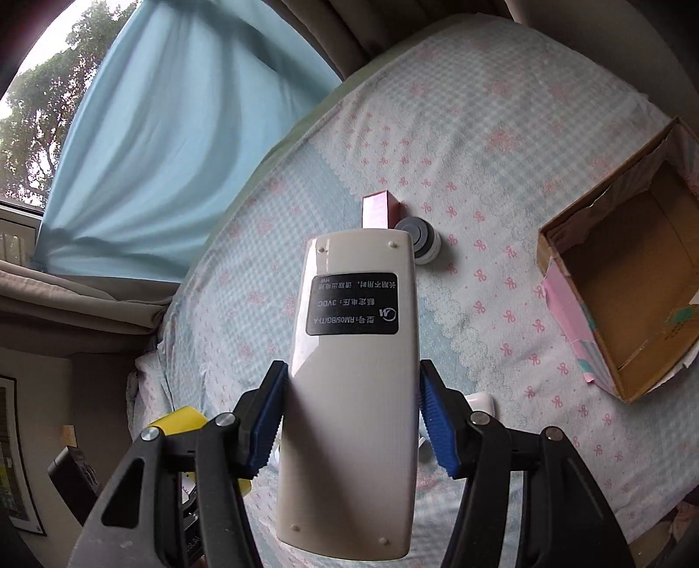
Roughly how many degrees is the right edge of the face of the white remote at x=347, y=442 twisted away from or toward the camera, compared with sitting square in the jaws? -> toward the camera by 6 deg
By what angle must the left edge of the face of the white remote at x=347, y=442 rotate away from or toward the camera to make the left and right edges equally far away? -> turn it toward the camera by 7 deg
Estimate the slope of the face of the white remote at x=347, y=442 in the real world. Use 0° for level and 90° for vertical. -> 33 deg
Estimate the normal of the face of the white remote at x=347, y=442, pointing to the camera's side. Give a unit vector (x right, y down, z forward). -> x=-0.11, y=-0.52, z=-0.85
